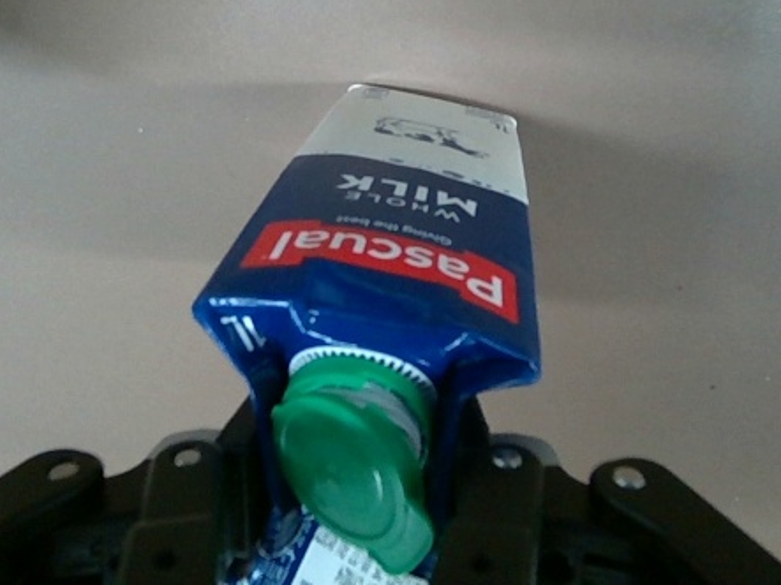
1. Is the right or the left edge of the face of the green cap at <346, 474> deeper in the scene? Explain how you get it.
Normal (right, down, forward): [-0.39, 0.40, -0.83]
Result: left
